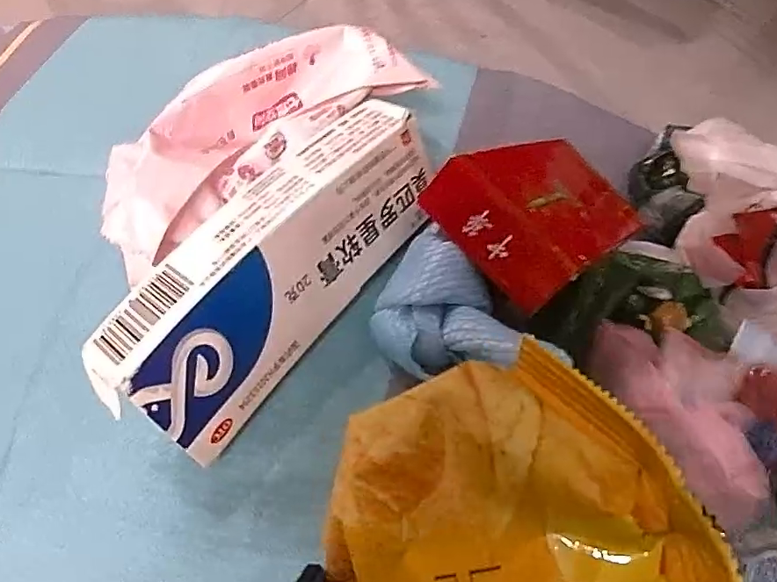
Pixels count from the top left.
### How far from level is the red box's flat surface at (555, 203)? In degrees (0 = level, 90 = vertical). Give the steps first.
Normal (right, down, forward): (0.34, -0.65, -0.68)
Up: (0.15, -0.49, -0.86)
Result: 18°

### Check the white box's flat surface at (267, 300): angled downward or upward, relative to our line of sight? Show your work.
Normal (right, down, forward): (0.71, 0.25, -0.66)
Result: downward

